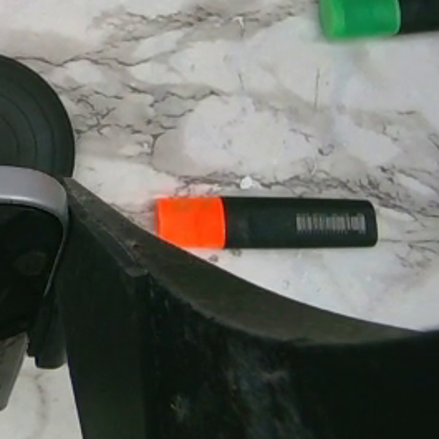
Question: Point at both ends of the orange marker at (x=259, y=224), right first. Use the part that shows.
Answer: (x=376, y=224) and (x=157, y=223)

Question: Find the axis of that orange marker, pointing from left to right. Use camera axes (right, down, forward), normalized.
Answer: [0.97, -0.03, 0.24]

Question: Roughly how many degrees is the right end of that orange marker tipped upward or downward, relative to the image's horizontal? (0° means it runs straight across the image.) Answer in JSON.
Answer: {"direction": "none", "degrees": 0}

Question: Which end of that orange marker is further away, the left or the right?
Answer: the right end

